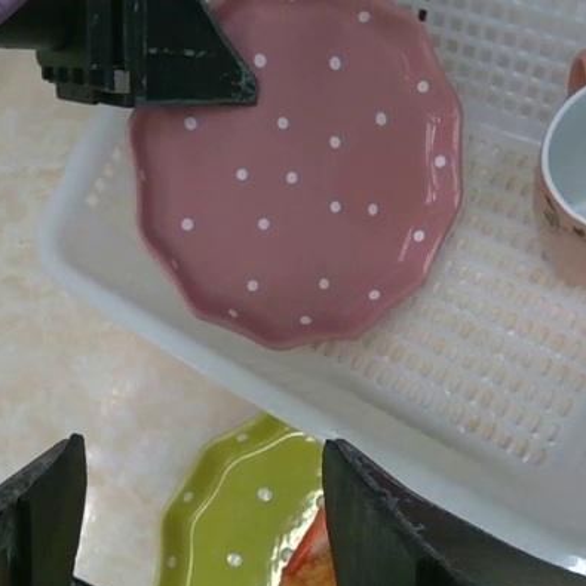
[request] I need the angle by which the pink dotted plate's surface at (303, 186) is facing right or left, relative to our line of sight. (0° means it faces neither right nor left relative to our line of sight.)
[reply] Right by 23 degrees.
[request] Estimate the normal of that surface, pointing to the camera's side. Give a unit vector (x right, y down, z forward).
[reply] (0.37, 0.10, -0.92)
